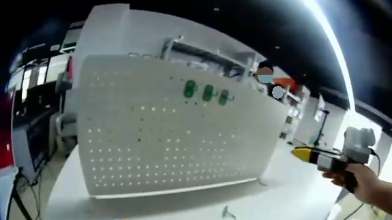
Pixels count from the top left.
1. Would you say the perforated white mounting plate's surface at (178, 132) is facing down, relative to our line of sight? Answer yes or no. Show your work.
Normal (right, down, forward): [0.39, 0.22, -0.90]
Result: Yes
